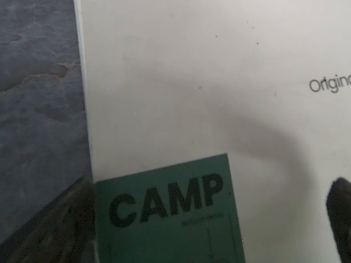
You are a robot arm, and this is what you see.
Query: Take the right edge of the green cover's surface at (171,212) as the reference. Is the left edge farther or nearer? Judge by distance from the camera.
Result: Nearer.
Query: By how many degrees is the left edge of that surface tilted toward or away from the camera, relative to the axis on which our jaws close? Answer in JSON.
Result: {"direction": "toward", "degrees": 20}
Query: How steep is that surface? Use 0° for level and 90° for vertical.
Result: 2 degrees.
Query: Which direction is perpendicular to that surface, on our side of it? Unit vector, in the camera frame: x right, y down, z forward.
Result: x=0.19, y=0.05, z=-0.98
